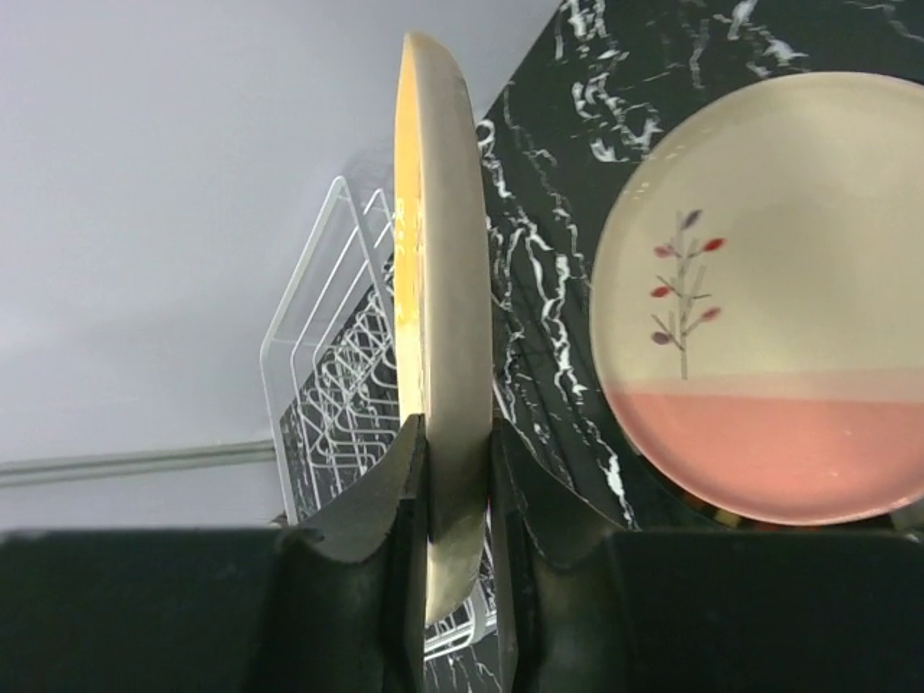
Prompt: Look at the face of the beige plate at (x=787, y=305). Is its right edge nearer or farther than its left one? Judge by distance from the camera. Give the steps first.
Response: Normal (right, down, forward): x=-0.87, y=0.02, z=-0.50
Result: nearer

